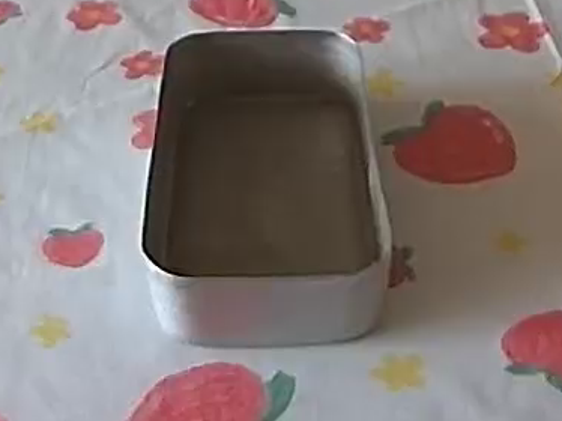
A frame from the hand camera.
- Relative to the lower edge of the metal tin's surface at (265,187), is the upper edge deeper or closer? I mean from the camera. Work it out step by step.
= Normal (right, down, forward): [-0.02, -0.70, -0.72]
Result: Deeper
